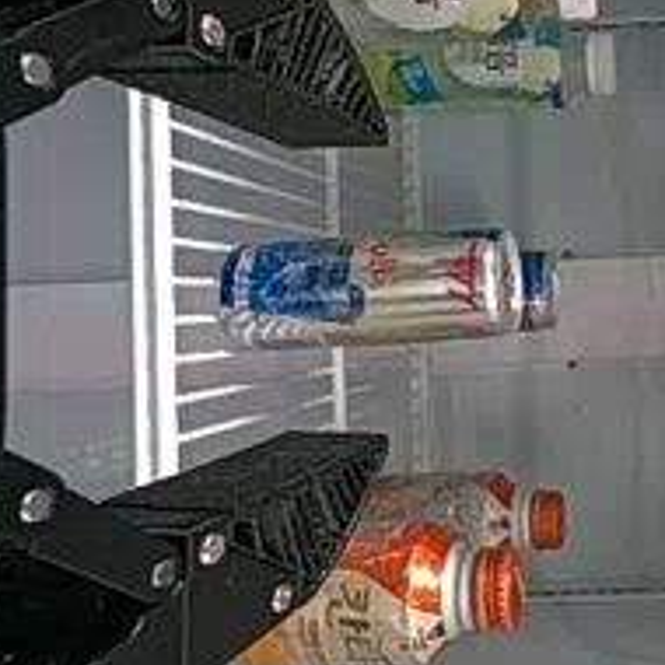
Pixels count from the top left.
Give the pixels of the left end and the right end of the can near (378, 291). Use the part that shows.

(220, 301) and (519, 281)

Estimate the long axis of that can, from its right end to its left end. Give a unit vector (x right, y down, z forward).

(-0.92, 0.05, 0.39)

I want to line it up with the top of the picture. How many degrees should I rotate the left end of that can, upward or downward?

turn it up by 4°

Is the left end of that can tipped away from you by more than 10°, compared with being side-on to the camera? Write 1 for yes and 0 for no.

1

